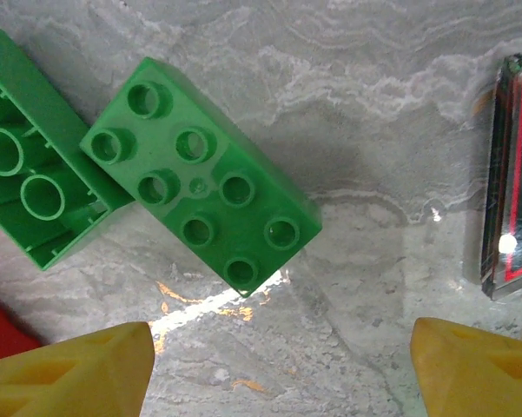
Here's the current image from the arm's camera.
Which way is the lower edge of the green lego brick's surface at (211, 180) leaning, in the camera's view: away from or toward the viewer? Away.
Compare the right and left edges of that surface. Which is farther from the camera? Left.
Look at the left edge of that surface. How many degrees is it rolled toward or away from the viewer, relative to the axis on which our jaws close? 7 deg away.
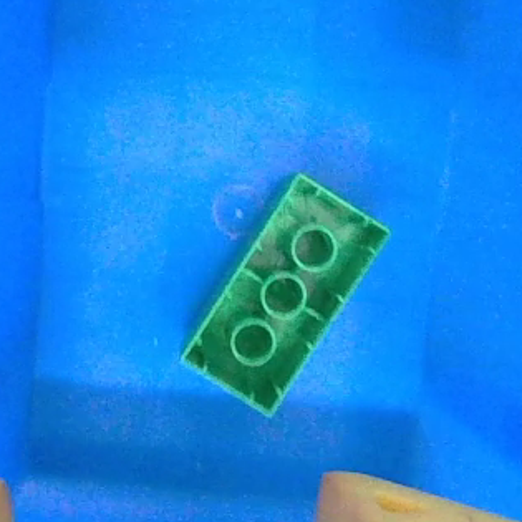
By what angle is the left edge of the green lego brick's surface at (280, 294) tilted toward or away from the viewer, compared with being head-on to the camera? 7 deg toward.
